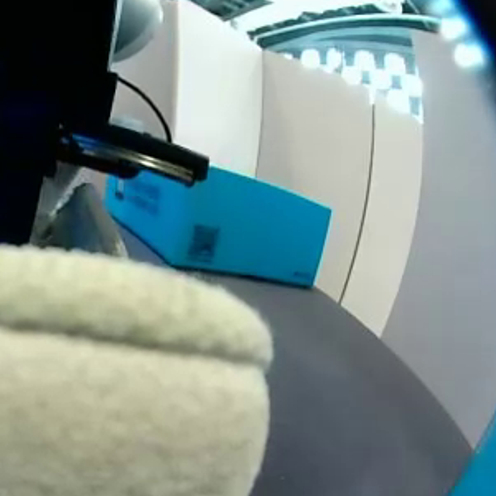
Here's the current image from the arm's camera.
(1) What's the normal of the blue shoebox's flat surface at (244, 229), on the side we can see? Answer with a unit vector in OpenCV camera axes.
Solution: [0.58, 0.32, -0.75]
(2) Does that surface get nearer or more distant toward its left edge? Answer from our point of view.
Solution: nearer
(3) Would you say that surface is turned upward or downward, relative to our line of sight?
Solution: down
